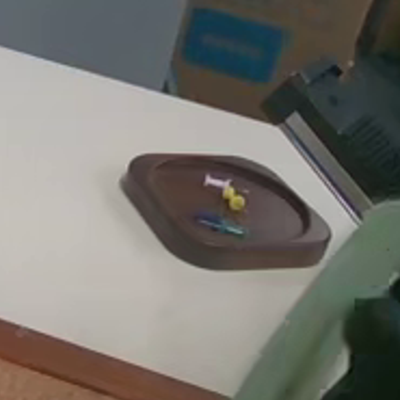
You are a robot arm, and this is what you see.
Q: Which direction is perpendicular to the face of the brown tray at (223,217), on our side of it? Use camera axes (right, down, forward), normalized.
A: [0.31, -0.85, -0.43]
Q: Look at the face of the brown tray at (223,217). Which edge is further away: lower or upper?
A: upper
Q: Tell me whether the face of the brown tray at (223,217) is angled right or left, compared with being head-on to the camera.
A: right
